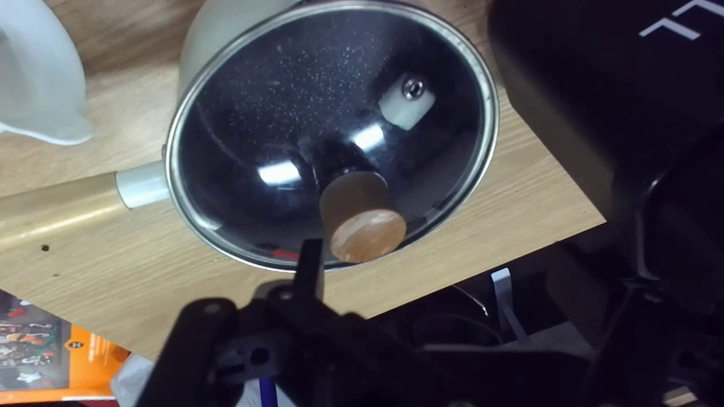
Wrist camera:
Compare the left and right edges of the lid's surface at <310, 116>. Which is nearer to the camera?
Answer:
The left edge.
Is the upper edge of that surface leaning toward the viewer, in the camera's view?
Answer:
Yes.
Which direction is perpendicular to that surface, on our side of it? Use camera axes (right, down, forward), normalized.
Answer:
[0.23, 0.67, -0.70]
